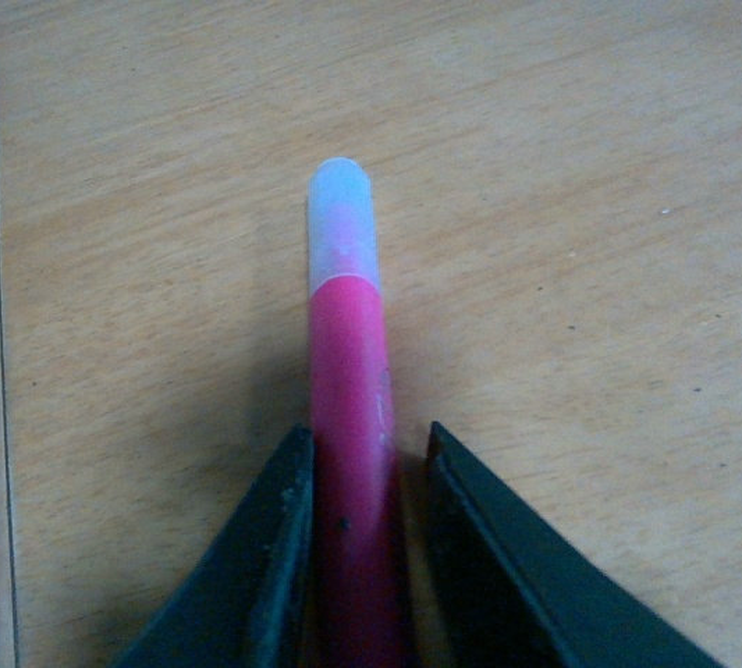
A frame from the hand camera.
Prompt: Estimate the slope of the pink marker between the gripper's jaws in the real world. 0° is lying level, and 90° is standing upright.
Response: 1°.

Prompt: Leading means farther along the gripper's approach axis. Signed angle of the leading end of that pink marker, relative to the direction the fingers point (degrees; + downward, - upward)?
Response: -30

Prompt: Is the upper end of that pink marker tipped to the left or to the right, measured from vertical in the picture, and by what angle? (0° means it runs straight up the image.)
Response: 3° left.

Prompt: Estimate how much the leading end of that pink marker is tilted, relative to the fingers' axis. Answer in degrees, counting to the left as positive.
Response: 2

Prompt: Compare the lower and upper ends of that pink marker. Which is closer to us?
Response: Lower.

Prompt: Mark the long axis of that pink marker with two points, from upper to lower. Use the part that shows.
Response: [339, 157] and [369, 667]

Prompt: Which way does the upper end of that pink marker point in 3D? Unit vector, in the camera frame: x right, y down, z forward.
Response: (-0.07, -0.86, 0.50)

